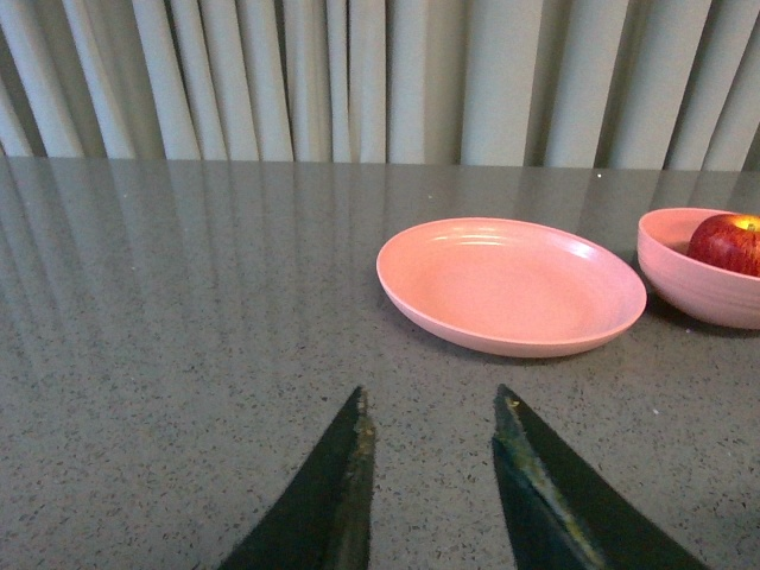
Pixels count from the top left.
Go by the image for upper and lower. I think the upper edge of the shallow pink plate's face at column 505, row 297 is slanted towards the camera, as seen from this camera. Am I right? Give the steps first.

Normal (right, down, forward): x=0.00, y=-0.85, z=-0.52
Result: no

